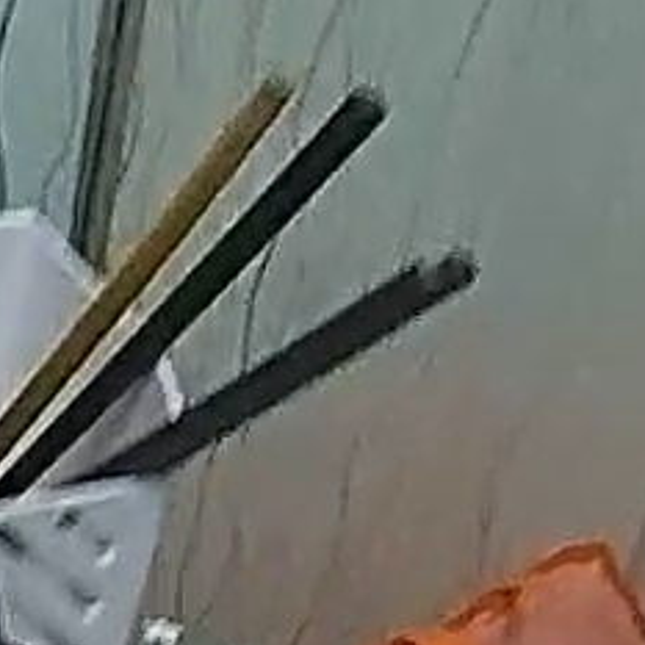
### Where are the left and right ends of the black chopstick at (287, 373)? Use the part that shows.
(102, 488) and (469, 254)

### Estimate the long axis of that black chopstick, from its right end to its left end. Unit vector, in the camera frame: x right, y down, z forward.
(-0.76, 0.49, 0.42)

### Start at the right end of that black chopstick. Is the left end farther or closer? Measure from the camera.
farther

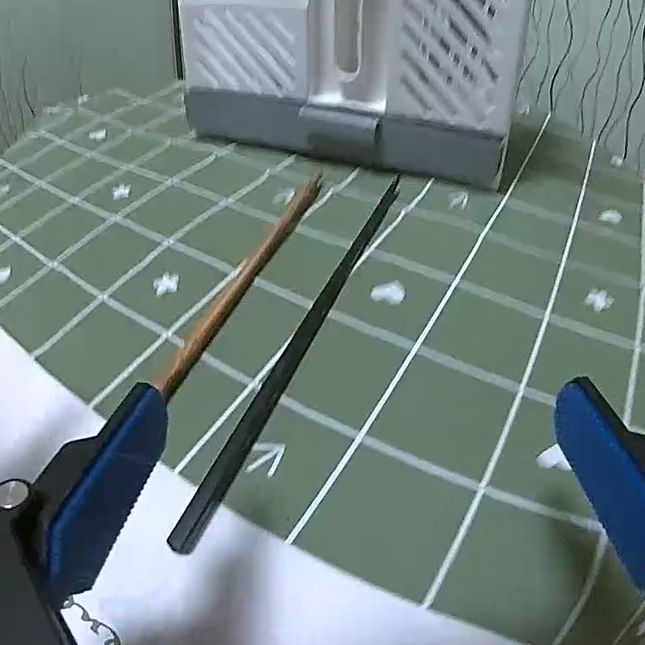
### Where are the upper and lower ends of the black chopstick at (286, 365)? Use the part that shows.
(400, 177) and (174, 551)

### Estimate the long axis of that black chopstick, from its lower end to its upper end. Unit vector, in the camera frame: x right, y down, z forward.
(0.39, -0.67, 0.63)

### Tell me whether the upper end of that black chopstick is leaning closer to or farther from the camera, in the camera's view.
farther

